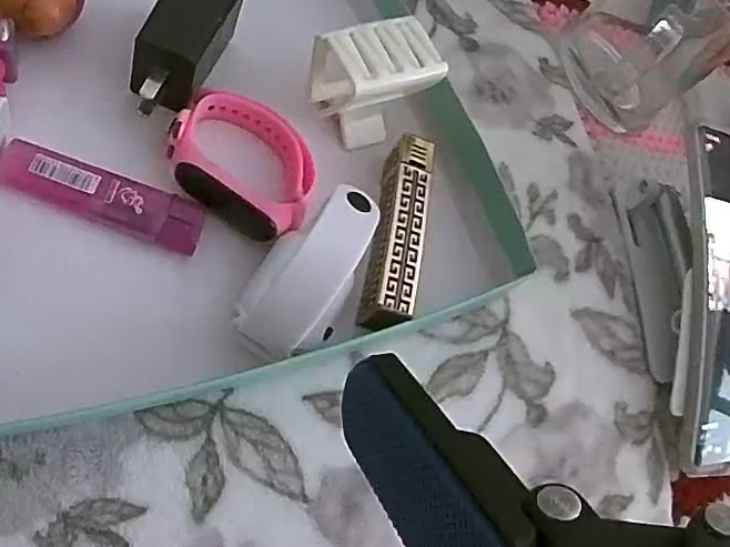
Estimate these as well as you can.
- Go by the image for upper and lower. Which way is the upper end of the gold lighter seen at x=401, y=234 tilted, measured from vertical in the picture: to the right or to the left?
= Right
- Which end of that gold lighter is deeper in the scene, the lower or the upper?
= Upper
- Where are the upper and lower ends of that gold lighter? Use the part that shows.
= x=413, y=134 and x=383, y=333
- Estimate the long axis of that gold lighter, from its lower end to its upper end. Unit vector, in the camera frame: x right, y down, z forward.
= (0.16, -0.87, 0.46)
